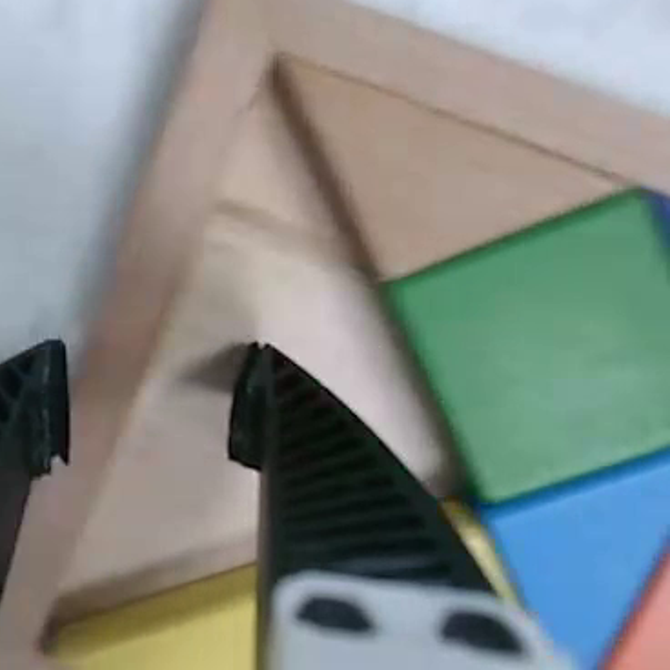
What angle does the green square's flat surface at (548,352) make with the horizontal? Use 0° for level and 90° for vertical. 2°
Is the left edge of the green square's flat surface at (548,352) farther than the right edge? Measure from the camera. no
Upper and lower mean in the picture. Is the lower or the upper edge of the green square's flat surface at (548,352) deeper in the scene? the lower edge
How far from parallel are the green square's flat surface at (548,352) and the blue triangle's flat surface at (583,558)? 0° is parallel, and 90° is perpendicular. 3°
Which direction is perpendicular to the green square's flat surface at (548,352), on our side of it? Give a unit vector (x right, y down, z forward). (0.17, 0.36, -0.92)
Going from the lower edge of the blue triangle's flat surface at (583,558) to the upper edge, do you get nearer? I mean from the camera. yes
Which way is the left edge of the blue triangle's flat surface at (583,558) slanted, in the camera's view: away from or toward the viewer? toward the viewer
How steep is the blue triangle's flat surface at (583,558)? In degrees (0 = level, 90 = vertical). 3°
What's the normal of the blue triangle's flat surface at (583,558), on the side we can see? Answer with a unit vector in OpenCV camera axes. (0.21, 0.33, -0.92)
